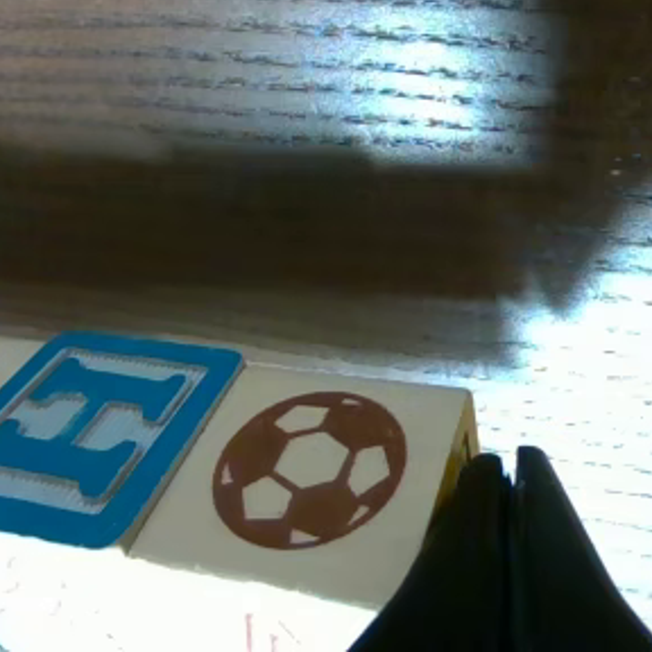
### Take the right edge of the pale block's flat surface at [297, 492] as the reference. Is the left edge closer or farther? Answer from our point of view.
farther

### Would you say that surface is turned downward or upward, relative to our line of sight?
up

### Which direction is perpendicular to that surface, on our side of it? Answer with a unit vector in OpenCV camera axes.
(-0.22, -0.67, -0.71)

